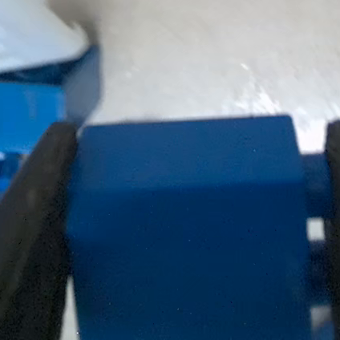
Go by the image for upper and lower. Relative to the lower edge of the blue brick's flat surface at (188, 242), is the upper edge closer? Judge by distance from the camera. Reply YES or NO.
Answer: YES
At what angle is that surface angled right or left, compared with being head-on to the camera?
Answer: 1 deg left
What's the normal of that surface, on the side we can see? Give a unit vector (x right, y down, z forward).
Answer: (-0.04, 0.55, -0.83)
